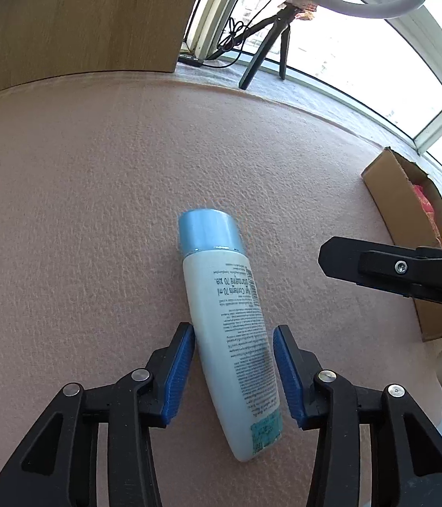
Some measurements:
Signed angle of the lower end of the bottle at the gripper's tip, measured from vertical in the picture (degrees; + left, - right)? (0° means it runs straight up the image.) -13
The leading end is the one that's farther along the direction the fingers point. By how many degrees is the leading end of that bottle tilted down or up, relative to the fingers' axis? 56 deg up.
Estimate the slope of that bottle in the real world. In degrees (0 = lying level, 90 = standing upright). 3 deg.
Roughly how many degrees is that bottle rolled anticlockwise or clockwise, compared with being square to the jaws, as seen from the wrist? 15 deg anticlockwise.
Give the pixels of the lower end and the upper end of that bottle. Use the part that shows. 261,457 and 204,207
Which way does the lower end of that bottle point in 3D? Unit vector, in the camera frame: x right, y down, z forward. [0.20, 0.91, -0.36]
